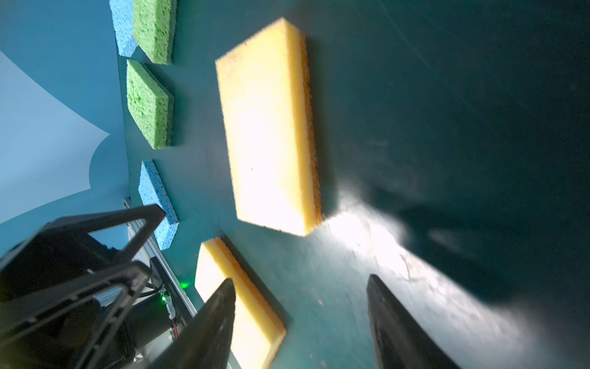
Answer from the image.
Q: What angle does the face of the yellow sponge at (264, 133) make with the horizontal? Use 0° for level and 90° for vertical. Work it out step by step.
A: Normal (right, down, forward): (-0.65, 0.21, -0.73)
Up: (-0.64, 0.21, -0.74)
Result: 1°.
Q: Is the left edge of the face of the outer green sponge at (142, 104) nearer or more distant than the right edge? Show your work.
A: Normal (right, down, forward): (-0.64, 0.20, -0.74)
Result: More distant.
